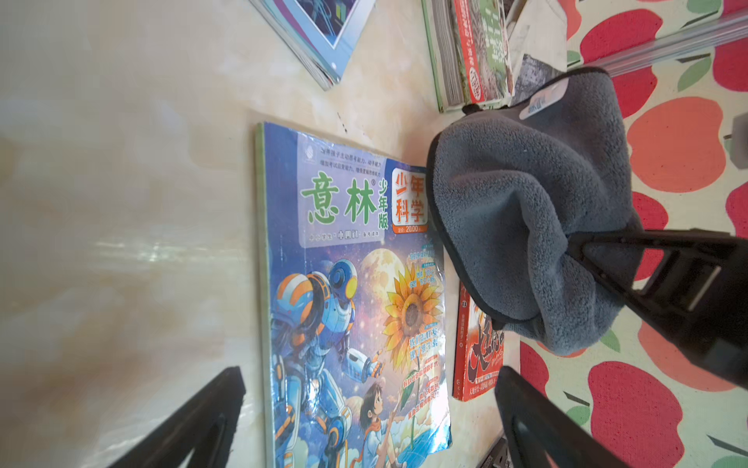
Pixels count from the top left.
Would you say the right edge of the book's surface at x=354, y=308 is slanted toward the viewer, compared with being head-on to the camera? No.
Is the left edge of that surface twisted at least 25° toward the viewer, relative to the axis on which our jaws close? Yes.
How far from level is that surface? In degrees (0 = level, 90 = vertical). 3°.
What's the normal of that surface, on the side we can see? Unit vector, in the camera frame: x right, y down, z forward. x=0.74, y=0.00, z=-0.67
